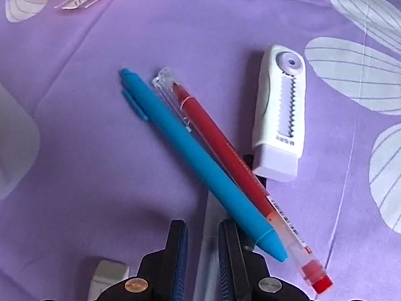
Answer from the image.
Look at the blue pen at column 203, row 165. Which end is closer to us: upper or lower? The lower end.
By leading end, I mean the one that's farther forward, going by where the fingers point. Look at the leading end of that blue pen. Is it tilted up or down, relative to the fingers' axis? Up.
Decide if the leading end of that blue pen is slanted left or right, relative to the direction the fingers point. Left.
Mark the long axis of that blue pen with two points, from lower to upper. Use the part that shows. column 286, row 259 and column 121, row 70
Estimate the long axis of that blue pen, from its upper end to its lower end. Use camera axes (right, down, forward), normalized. [0.59, 0.66, -0.47]
